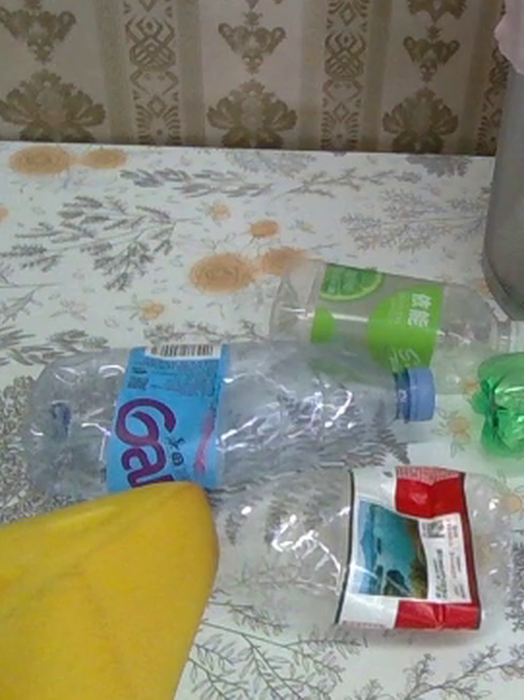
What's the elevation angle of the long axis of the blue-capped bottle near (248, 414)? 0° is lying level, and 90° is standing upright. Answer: 12°
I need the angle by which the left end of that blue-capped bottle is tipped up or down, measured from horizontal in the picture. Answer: Down by 1°
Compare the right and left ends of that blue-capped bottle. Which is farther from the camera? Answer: Right
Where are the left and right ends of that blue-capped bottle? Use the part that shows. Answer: (25, 417) and (434, 411)
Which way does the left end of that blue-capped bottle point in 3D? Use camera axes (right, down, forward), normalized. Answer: x=-0.98, y=-0.06, z=-0.21
